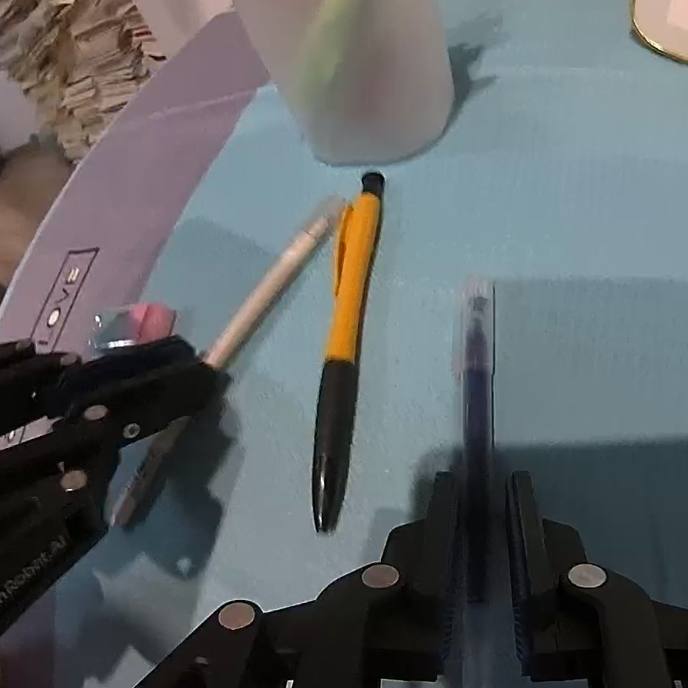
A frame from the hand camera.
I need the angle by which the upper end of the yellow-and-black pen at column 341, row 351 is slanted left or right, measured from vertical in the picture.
7° right
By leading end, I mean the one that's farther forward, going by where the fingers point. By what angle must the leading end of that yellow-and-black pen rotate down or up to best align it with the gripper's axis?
turn it 53° down
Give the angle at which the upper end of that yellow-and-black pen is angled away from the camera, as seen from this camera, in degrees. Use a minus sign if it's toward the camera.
27
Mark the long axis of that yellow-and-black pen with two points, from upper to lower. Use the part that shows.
column 370, row 170 and column 328, row 533
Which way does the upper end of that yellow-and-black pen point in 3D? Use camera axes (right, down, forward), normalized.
x=0.11, y=-0.91, z=0.41
